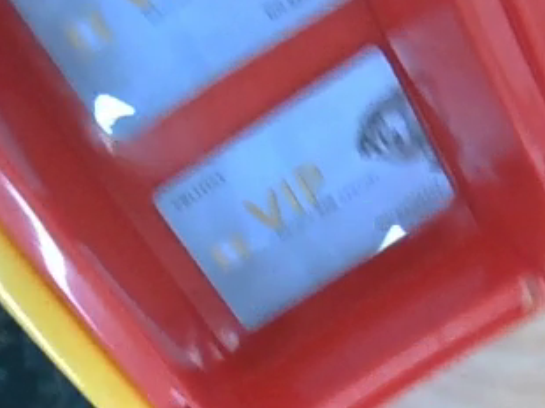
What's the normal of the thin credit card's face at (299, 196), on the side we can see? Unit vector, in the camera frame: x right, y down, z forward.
[0.13, 0.20, -0.97]
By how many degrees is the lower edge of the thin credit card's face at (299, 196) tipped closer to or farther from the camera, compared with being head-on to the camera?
farther from the camera by 11 degrees
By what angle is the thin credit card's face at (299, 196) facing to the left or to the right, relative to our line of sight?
to the right by 9 degrees
